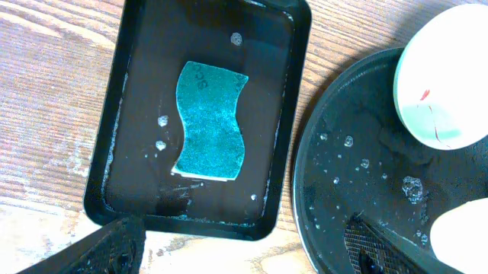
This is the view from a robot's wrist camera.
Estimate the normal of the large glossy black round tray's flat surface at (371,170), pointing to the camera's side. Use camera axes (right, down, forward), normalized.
(0.22, 0.00, -0.97)

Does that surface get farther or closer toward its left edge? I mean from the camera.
closer

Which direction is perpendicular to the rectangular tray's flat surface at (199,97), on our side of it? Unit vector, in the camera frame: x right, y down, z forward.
(0.23, -0.01, -0.97)

